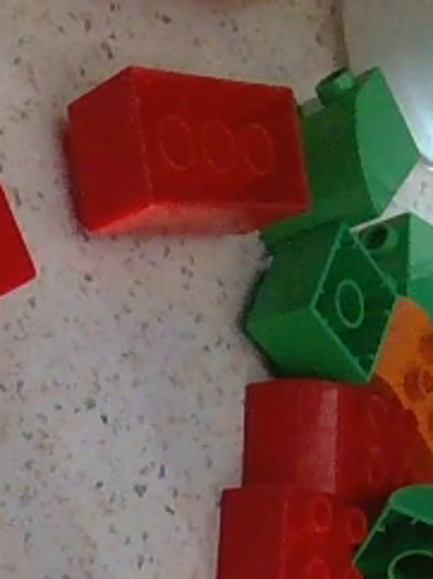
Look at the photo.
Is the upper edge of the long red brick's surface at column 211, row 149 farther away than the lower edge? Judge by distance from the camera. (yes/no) Yes
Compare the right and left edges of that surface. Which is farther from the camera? Right
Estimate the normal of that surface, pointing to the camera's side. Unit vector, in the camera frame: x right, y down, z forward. x=0.79, y=-0.23, z=-0.56
